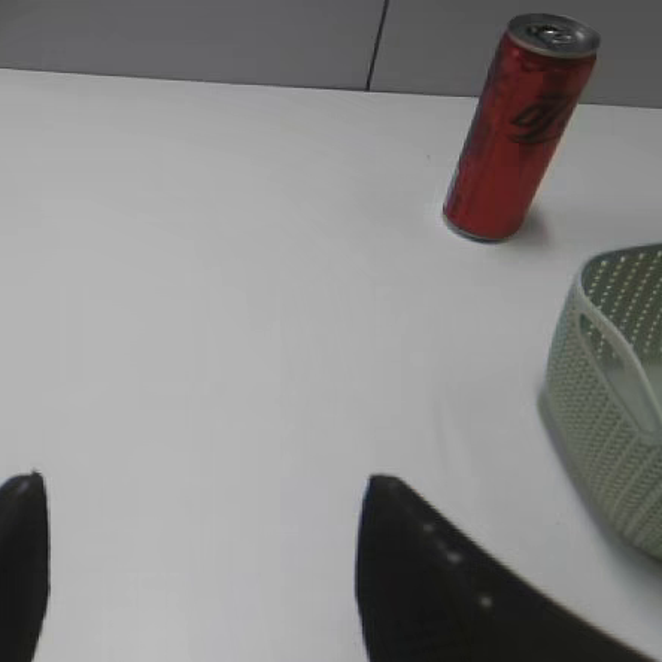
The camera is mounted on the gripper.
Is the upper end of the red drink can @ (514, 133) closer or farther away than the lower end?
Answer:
closer
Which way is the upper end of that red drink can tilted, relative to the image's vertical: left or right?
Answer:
right
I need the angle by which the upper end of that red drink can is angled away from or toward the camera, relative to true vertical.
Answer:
toward by 2°
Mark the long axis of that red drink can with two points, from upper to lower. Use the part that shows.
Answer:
(563, 17) and (470, 238)
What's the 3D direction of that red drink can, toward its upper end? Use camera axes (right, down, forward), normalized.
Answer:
[0.16, -0.64, -0.75]
